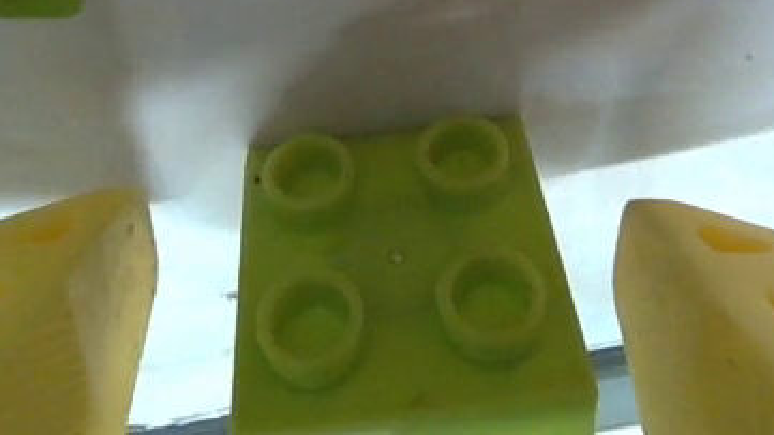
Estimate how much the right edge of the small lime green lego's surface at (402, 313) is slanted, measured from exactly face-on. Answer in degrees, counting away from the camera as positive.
-4
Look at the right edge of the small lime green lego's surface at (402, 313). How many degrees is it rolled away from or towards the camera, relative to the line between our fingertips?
Towards the camera by 5°.
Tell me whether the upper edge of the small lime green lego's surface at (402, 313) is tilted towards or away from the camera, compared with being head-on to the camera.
Away from the camera.
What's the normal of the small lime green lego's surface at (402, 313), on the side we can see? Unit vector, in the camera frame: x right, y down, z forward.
x=-0.08, y=-0.47, z=-0.88
